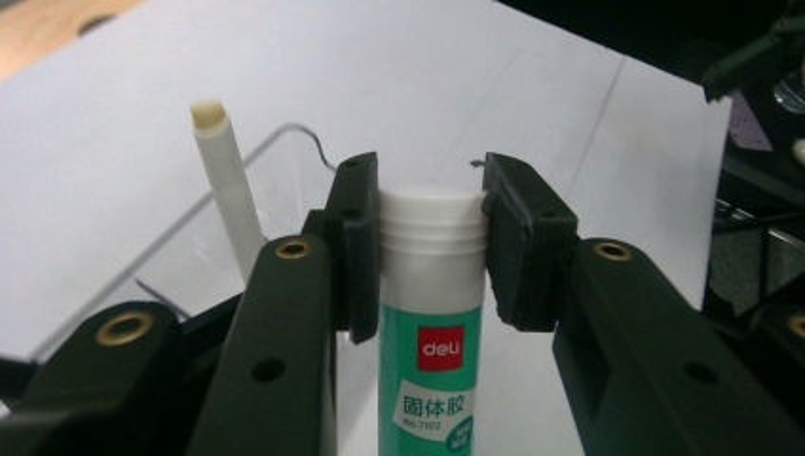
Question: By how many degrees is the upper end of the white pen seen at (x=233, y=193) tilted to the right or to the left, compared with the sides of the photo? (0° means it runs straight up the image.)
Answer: 16 degrees to the left

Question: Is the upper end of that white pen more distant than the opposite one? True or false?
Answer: false

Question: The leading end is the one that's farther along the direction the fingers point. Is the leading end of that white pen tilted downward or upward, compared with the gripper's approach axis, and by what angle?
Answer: 75 degrees downward

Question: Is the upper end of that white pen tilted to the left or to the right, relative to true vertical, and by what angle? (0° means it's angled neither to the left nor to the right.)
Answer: 5 degrees to the right

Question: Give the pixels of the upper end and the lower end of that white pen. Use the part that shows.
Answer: (x=207, y=101) and (x=257, y=278)

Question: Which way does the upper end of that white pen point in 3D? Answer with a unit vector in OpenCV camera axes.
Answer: x=-0.03, y=-0.84, z=-0.54

